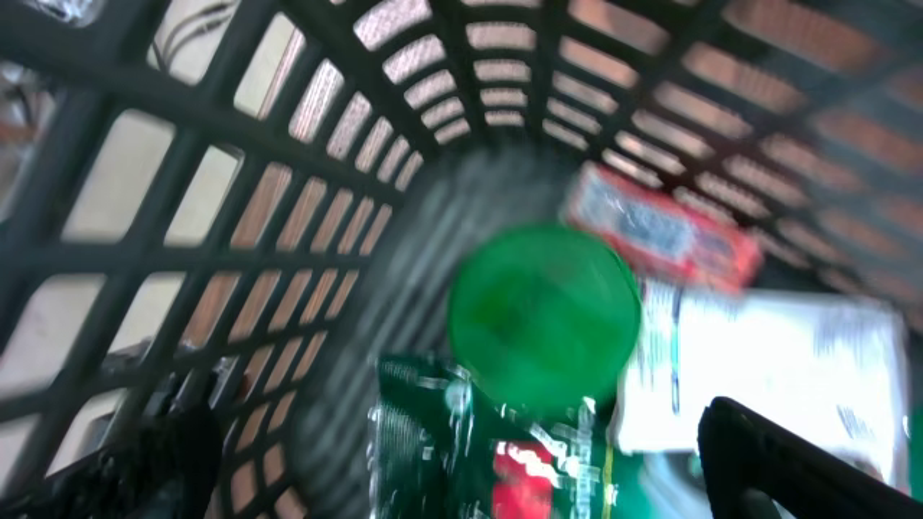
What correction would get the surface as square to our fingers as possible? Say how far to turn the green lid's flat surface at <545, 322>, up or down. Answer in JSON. {"turn": "down", "degrees": 27}
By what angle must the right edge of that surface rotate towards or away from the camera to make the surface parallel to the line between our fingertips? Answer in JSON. {"turn": "away", "degrees": 8}
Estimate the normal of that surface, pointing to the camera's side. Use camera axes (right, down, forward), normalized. x=-0.14, y=-0.02, z=-0.99
